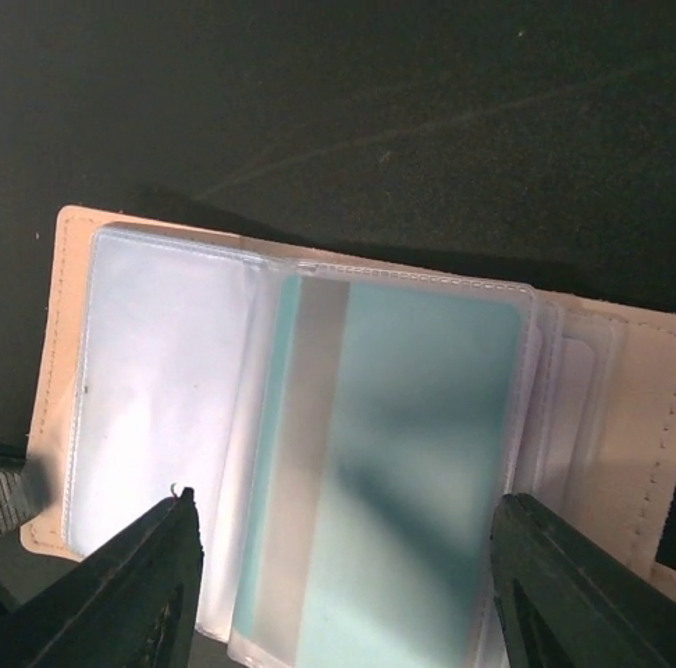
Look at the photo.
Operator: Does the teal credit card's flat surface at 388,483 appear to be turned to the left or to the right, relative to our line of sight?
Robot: Left.
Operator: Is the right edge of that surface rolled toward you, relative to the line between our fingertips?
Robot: Yes.
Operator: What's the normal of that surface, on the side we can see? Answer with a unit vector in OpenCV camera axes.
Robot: [-0.48, 0.02, -0.88]
